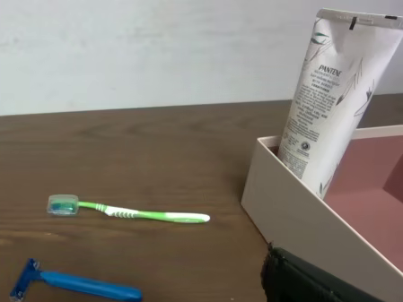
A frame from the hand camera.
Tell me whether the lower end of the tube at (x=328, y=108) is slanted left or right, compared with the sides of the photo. Left
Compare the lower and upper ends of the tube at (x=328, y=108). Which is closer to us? The upper end
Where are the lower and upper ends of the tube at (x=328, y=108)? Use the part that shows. (x=296, y=190) and (x=368, y=9)
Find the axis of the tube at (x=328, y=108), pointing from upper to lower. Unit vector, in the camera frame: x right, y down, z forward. (-0.17, 0.90, 0.39)
